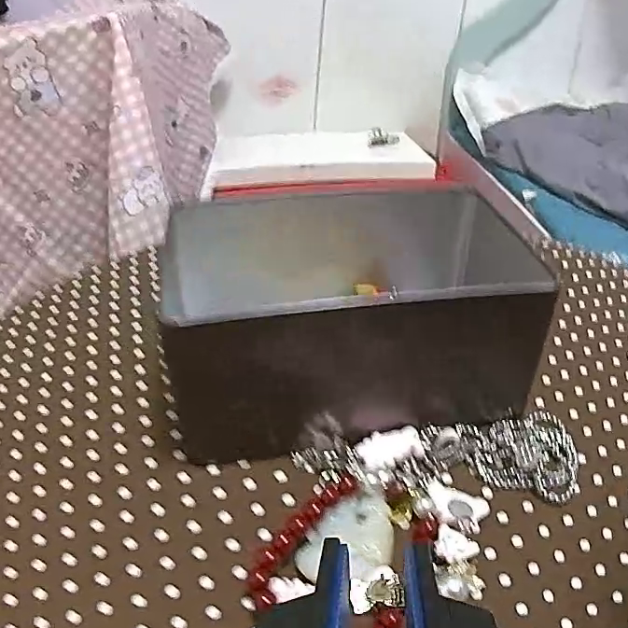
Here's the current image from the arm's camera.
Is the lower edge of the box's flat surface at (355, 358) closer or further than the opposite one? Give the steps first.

Normal (right, down, forward): (0.17, 0.55, -0.82)
Result: further

